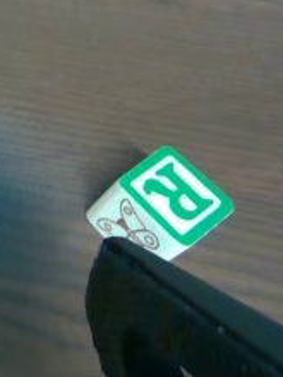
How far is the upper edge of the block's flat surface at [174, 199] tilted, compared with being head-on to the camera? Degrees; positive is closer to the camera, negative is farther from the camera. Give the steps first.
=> Normal (right, down, forward): [0.41, -0.44, -0.80]
Result: -28
